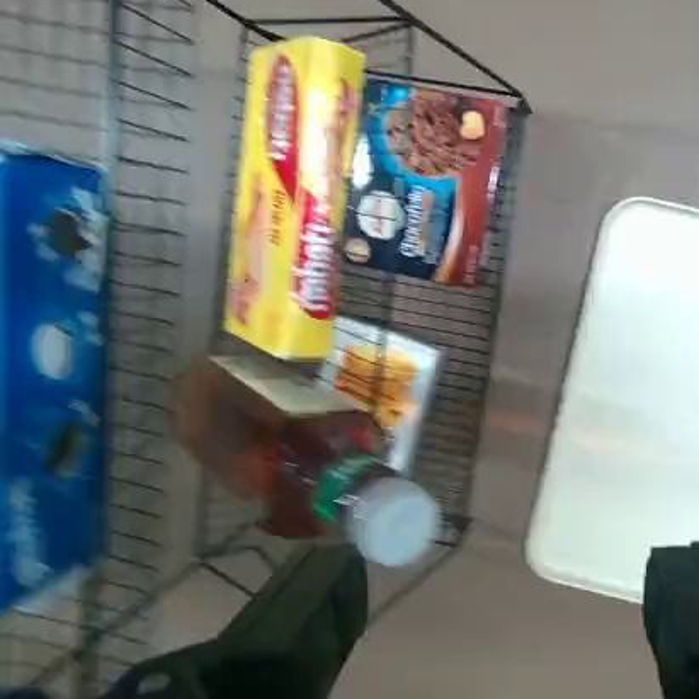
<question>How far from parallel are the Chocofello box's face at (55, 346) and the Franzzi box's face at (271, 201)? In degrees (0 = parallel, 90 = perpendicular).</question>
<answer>63°</answer>
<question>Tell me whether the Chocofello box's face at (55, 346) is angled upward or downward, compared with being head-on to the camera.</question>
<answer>Down</answer>
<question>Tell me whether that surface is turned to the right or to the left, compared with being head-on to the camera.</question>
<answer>Right</answer>
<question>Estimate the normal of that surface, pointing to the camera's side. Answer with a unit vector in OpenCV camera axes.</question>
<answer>x=0.86, y=0.18, z=-0.48</answer>
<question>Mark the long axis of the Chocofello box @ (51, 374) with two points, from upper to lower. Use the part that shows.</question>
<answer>(61, 153) and (40, 602)</answer>
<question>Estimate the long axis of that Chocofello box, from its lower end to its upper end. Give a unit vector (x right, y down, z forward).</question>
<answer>x=0.11, y=-0.98, z=-0.19</answer>
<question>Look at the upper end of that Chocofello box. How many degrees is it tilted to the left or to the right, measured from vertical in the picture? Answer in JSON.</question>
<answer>{"direction": "right", "degrees": 3}</answer>
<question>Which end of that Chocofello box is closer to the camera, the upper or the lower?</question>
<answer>Upper</answer>
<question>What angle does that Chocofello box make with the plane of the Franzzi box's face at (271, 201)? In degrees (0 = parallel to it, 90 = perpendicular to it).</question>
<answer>0°</answer>
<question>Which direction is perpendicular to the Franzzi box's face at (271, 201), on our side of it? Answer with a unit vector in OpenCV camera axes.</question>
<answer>x=-0.84, y=0.01, z=-0.54</answer>
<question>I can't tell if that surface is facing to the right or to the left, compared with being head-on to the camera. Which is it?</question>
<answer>Left</answer>
